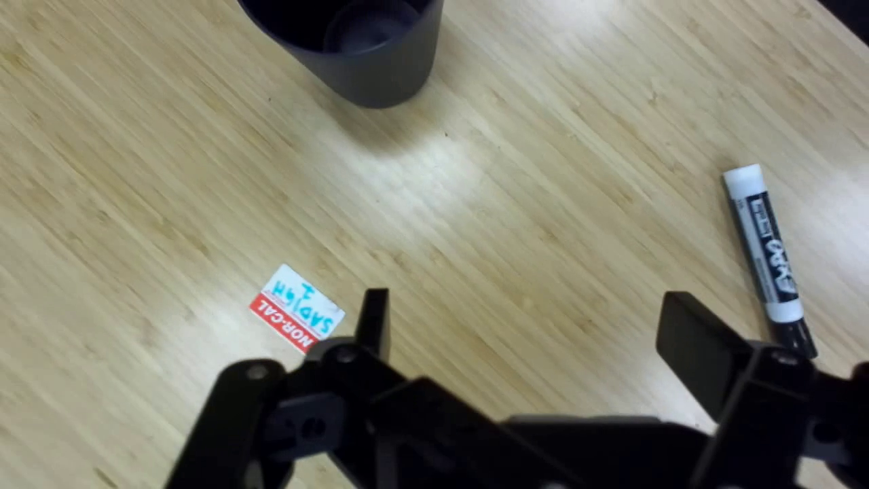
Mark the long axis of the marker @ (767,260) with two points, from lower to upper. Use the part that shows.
(797,359) and (739,168)
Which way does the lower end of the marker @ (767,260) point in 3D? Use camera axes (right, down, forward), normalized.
(0.30, 0.95, 0.02)
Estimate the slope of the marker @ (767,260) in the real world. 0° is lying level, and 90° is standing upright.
0°
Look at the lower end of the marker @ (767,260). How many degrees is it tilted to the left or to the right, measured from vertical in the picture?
17° to the right
